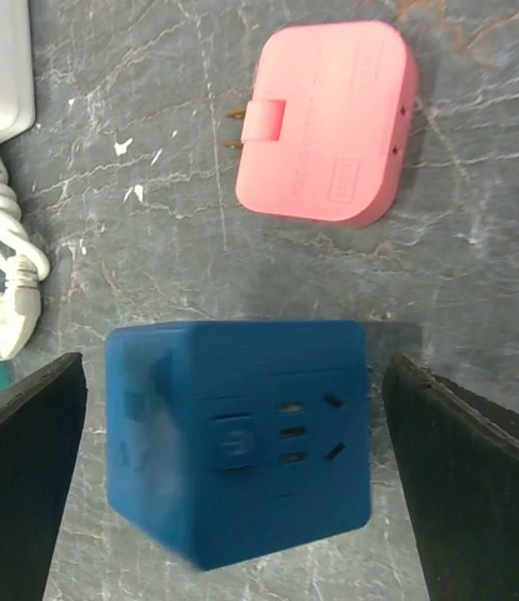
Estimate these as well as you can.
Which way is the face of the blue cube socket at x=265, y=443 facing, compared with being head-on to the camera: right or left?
right
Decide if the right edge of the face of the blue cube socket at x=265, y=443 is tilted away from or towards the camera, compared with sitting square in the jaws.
away
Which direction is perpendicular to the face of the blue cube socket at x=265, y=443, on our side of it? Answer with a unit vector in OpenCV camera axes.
x=0.52, y=-0.09, z=-0.85
